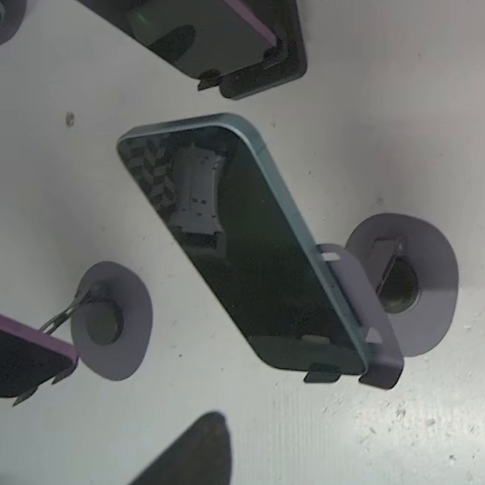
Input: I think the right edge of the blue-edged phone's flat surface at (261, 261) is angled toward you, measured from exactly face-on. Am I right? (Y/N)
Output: Y
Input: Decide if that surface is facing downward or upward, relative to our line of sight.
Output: Down
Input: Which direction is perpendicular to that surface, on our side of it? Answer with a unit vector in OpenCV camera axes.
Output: x=-0.49, y=0.66, z=-0.56
